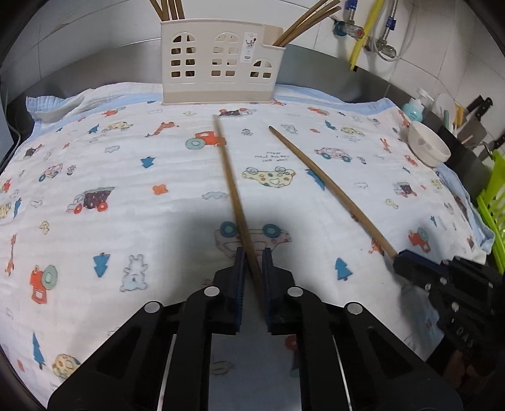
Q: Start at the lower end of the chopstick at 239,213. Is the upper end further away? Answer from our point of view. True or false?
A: True
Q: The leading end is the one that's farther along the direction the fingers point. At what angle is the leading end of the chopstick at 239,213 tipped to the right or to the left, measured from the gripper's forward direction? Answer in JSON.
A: {"direction": "left", "degrees": 18}
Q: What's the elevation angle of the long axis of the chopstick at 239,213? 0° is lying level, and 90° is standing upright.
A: 1°
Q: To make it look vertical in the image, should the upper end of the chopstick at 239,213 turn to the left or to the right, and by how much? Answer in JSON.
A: {"turn": "right", "degrees": 15}
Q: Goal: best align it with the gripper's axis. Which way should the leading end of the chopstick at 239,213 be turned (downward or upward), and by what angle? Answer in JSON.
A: {"turn": "down", "degrees": 37}
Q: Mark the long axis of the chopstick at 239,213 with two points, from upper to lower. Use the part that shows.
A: 215,114 and 266,311
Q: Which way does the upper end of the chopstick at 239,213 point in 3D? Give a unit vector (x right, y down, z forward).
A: (-0.25, -0.77, 0.59)
